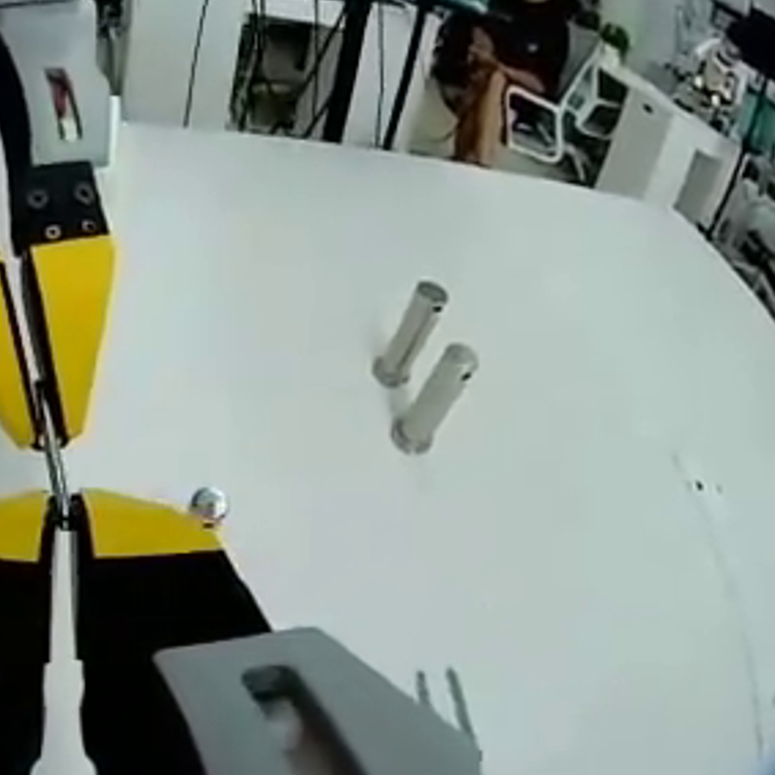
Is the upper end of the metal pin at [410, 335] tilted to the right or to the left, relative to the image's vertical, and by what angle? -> right by 29 deg
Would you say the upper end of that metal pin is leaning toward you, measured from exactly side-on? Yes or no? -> yes
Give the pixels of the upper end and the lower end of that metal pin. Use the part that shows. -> [436, 285] and [383, 383]
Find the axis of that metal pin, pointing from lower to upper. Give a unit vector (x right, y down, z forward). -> [0.42, -0.67, -0.61]
